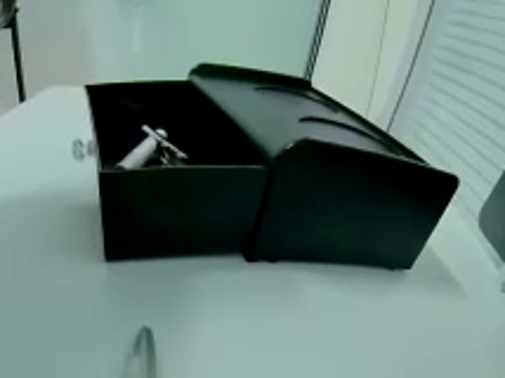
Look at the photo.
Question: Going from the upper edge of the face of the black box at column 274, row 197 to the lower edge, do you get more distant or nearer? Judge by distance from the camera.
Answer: more distant

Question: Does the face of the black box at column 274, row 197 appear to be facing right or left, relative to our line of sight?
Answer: right

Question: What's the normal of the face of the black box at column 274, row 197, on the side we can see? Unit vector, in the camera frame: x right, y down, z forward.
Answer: x=0.31, y=0.43, z=-0.85

